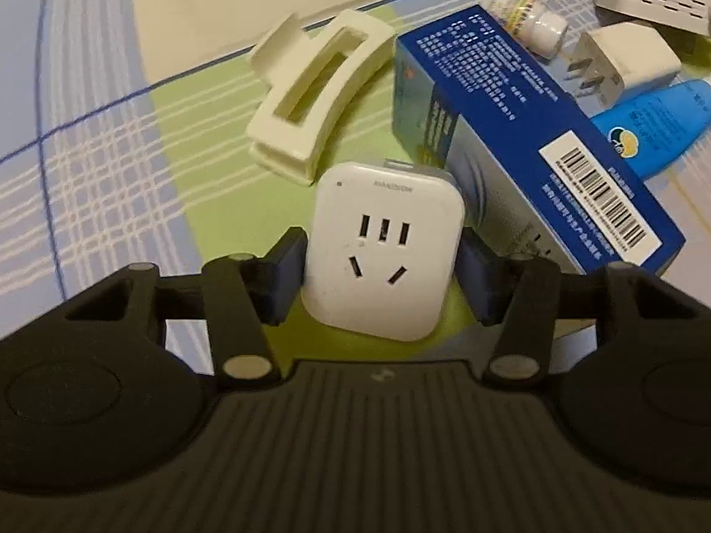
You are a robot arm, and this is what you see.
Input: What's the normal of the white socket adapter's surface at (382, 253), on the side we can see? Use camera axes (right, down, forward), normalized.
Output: (-0.17, 0.11, -0.98)
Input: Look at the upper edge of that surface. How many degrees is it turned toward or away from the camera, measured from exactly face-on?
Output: toward by 5°
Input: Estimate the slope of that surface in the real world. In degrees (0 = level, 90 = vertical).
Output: 22°
